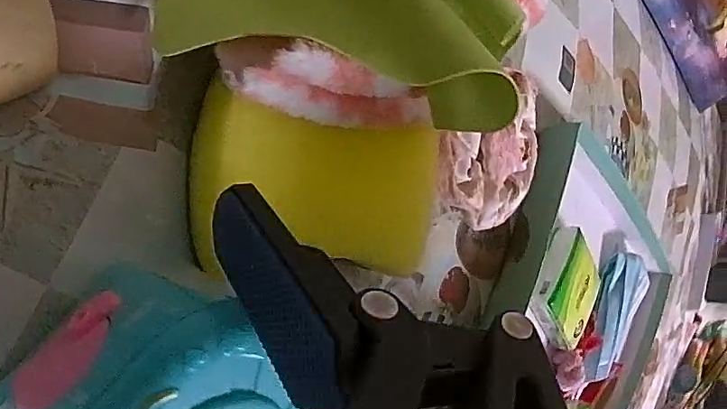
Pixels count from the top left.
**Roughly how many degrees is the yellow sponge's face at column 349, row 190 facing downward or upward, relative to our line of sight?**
10° down.

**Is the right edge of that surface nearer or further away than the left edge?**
Further away.

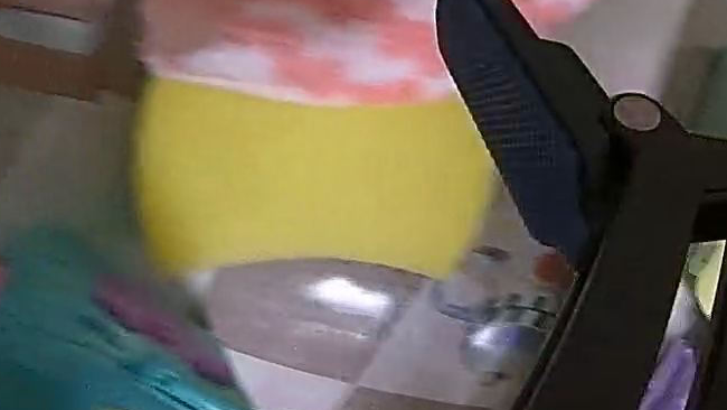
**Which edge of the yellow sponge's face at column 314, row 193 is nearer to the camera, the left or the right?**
Left.

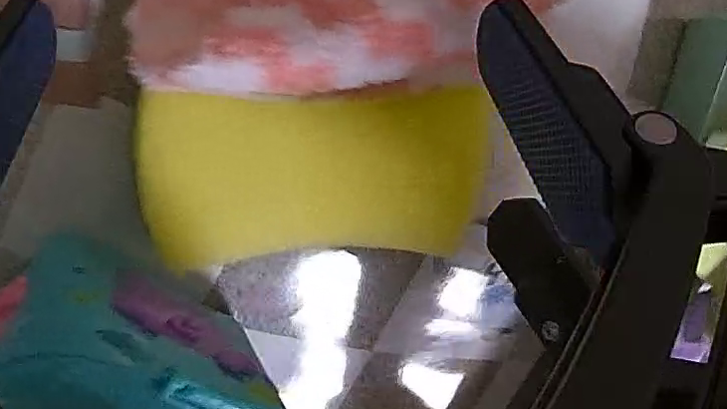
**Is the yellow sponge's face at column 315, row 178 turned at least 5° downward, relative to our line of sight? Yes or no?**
Yes.

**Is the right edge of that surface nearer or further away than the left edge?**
Further away.

